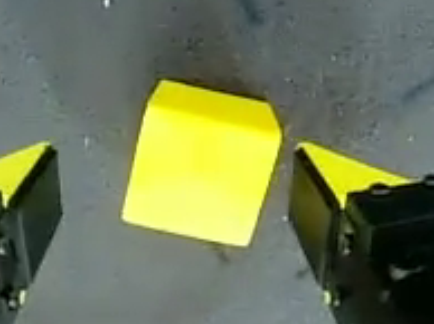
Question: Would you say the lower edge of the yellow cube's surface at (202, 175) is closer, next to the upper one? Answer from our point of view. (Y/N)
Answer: N

